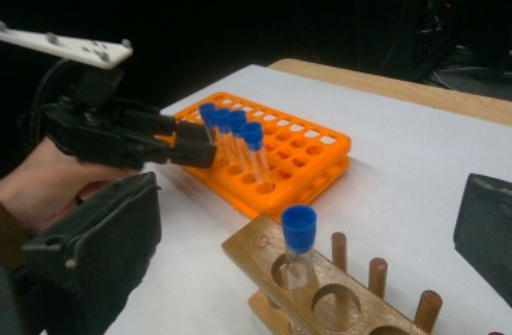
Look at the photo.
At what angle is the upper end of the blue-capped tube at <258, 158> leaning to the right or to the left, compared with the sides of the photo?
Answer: 14° left
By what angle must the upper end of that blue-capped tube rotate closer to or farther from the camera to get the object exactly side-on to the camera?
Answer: Turn it 41° farther from the camera
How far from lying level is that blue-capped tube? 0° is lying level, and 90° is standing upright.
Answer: 85°
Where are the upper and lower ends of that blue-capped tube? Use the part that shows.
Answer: <249, 122> and <267, 193>
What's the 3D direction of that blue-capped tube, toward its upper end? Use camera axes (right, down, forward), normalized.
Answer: (-0.19, -0.72, -0.67)
